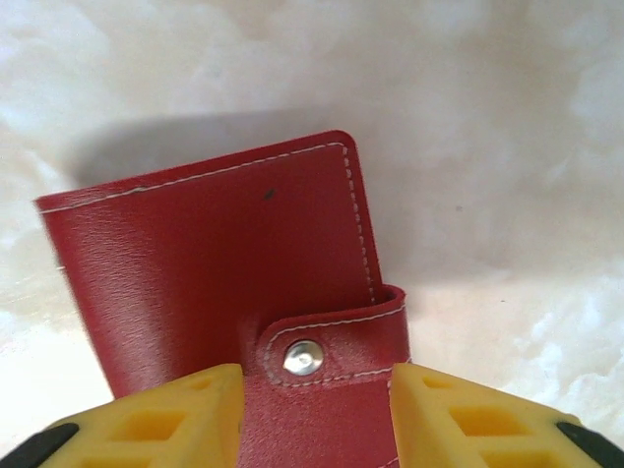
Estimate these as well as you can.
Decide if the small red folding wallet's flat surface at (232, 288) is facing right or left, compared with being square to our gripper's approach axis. Right
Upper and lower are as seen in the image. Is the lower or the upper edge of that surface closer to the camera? The upper edge
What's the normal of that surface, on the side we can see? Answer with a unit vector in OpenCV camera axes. [0.14, 0.23, -0.96]
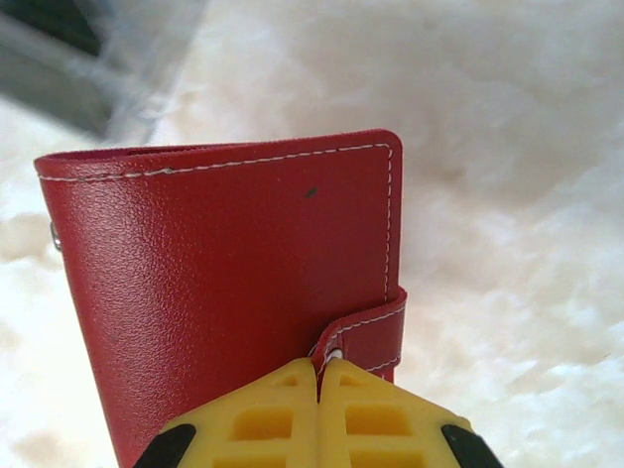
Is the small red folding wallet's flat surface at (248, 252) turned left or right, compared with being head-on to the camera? Right
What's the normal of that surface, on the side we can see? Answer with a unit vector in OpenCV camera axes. [0.38, 0.29, -0.88]
